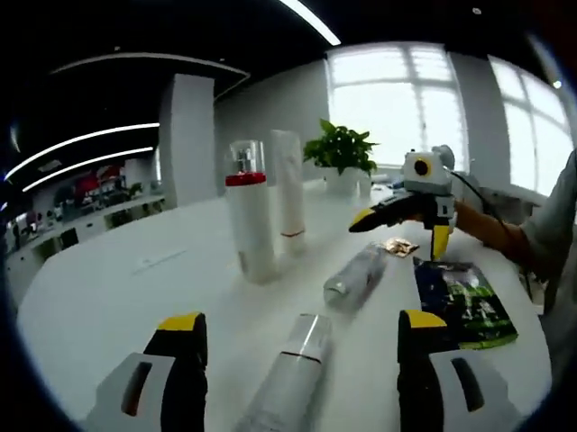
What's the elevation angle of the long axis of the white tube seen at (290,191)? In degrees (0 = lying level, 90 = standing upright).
87°
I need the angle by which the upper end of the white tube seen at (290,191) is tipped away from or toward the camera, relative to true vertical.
Away from the camera by 3°
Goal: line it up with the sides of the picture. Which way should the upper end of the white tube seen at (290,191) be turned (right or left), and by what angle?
Turn it right by 4°
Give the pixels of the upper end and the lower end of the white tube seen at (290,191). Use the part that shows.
(286,128) and (294,254)
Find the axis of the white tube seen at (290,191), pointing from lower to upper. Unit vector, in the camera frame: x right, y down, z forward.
x=-0.07, y=-0.98, z=-0.21
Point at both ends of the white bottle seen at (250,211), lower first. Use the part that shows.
(262,282) and (242,140)
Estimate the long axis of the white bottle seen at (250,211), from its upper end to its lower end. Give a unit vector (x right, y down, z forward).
x=0.10, y=0.98, z=0.19
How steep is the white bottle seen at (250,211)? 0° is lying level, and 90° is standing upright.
86°
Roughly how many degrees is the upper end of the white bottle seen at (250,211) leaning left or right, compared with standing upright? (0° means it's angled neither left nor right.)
Left by 2°
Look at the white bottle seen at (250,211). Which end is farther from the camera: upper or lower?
The lower end
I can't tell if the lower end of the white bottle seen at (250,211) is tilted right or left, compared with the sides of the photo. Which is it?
Right
